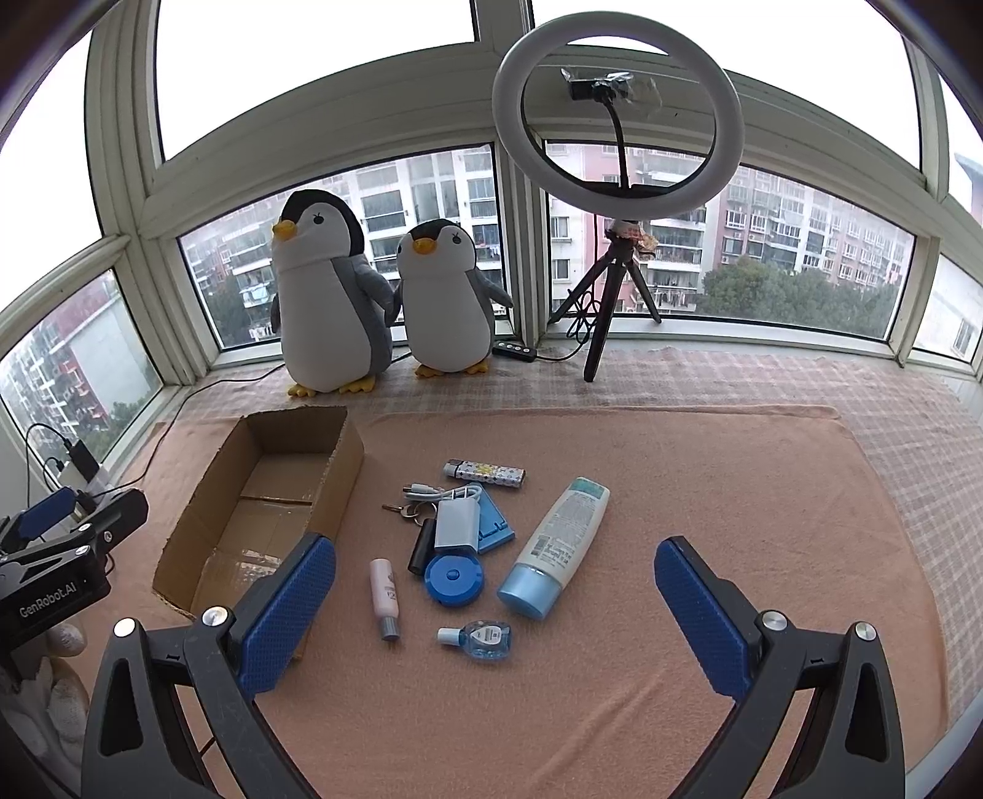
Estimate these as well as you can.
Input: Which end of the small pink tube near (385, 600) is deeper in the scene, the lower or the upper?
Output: Upper
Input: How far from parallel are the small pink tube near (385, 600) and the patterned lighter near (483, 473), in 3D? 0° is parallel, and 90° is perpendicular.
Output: 60 deg
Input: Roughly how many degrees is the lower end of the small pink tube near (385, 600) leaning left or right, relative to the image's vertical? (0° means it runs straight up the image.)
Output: Right by 7 deg
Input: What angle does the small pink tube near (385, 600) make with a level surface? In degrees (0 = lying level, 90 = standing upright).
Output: 5 deg
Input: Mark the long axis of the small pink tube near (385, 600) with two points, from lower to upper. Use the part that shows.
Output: (390, 642) and (380, 558)
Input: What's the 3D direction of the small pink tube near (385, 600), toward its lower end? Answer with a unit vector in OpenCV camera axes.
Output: [0.24, 0.65, -0.72]
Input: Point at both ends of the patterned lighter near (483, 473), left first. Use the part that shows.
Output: (443, 466) and (524, 479)
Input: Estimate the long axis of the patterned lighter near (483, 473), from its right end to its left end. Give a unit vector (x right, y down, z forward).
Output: [-0.95, -0.10, 0.28]
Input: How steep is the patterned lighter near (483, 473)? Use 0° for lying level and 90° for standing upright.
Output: 0 deg
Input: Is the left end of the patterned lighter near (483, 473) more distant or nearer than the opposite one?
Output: More distant
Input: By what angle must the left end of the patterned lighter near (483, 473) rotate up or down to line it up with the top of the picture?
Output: Turn it down by 9 deg
